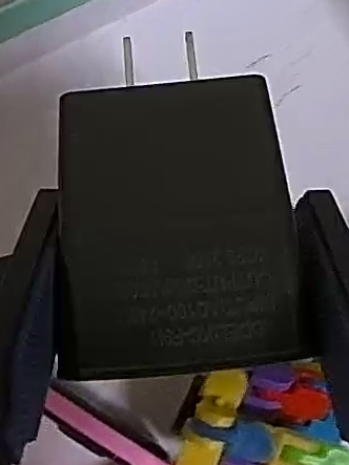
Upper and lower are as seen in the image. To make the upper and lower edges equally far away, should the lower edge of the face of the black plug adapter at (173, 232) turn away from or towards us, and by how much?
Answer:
Turn it 12° away from us
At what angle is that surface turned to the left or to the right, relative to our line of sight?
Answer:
3° left
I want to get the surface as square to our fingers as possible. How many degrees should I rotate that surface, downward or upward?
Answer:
Turn it 43° down
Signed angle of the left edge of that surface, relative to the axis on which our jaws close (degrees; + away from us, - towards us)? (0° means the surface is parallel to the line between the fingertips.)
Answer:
3
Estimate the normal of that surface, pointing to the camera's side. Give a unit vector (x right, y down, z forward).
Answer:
x=-0.05, y=-0.20, z=-0.98
